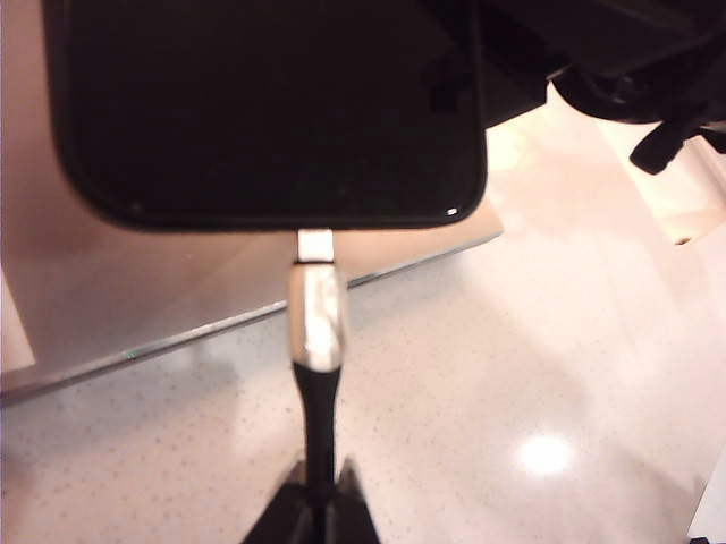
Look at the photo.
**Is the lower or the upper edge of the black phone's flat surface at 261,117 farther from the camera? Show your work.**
Normal (right, down, forward): (0.47, -0.08, -0.88)
Result: Upper.

